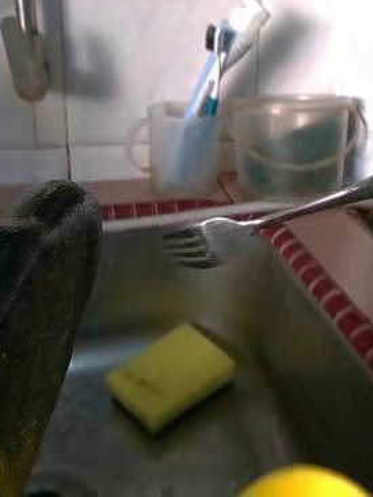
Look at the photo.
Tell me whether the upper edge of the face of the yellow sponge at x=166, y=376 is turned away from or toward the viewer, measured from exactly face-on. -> Away.
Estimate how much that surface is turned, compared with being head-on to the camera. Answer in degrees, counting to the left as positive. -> 4
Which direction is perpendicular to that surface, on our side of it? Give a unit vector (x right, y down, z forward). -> [-0.03, -0.76, -0.65]
